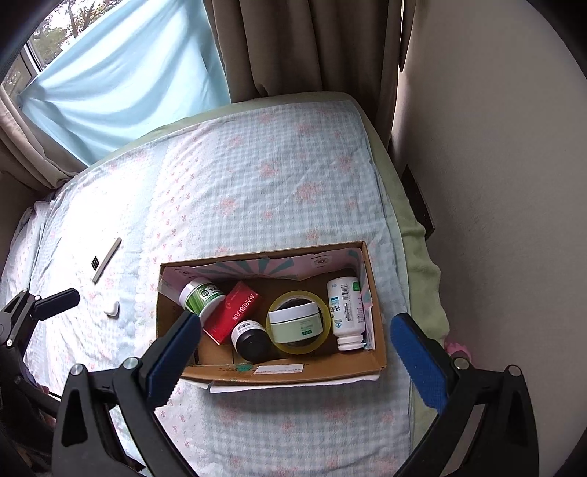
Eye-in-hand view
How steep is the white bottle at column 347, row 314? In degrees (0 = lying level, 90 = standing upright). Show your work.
Ends: upper column 342, row 277; lower column 351, row 351
Axis, lower to upper (right, down, forward): x=-0.09, y=-0.94, z=0.34
Up: x=-0.14, y=-0.41, z=-0.90
Result: 5°

